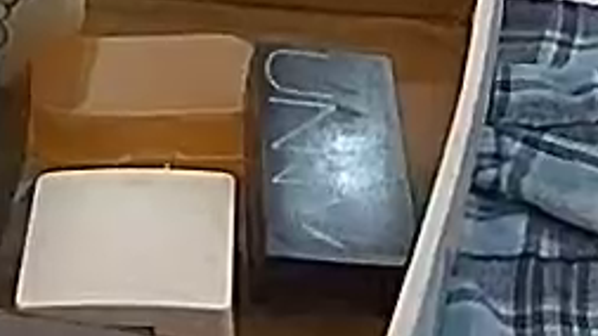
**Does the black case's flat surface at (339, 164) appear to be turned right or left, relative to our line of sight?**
Right

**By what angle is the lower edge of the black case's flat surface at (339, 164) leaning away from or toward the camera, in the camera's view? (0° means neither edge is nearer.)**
Toward by 44 degrees

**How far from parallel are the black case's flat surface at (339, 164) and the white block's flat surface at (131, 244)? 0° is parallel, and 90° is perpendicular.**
13 degrees

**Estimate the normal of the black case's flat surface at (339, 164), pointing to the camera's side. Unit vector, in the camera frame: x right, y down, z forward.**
(0.14, -0.68, -0.72)

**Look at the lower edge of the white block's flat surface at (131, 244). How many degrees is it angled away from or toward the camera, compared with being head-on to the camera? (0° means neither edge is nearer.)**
Toward by 51 degrees

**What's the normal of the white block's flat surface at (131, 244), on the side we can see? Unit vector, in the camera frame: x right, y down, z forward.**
(-0.01, -0.80, -0.59)

